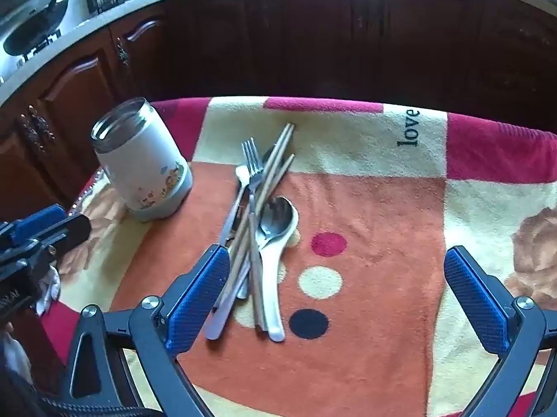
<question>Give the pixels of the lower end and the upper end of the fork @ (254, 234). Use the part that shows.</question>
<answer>(259, 331) and (256, 137)</answer>
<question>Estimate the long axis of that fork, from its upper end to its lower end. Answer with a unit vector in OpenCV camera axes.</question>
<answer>(0.04, 0.87, -0.50)</answer>
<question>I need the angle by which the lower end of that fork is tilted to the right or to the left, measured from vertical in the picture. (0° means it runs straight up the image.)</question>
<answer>1° right</answer>
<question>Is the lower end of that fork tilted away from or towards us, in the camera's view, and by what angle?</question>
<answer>28° towards</answer>
